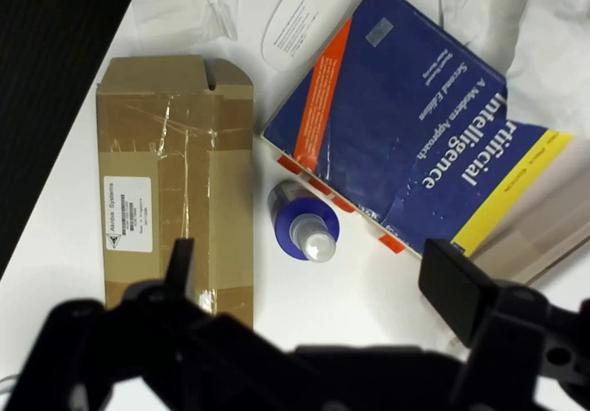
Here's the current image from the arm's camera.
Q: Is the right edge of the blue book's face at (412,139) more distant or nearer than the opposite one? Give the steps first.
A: Normal (right, down, forward): x=0.12, y=0.13, z=-0.98
Result: more distant
